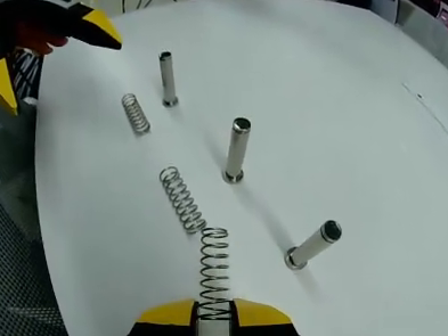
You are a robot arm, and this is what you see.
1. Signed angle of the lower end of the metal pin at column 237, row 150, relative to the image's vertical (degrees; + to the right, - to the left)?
-11
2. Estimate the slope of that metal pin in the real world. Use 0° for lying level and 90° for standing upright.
89 degrees
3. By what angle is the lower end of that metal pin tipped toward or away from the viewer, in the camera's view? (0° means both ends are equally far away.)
52 degrees away from the viewer
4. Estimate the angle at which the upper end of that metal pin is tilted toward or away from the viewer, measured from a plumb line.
1 degree toward the viewer
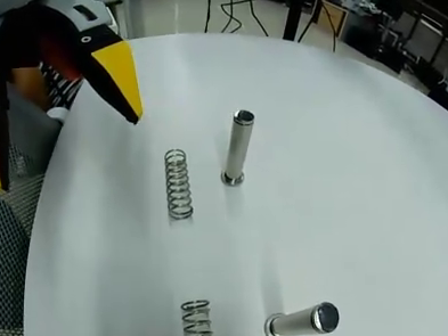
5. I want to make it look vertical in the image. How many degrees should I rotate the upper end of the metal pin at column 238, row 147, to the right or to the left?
Turn it 12 degrees to the left
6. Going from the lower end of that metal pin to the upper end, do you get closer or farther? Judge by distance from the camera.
Closer
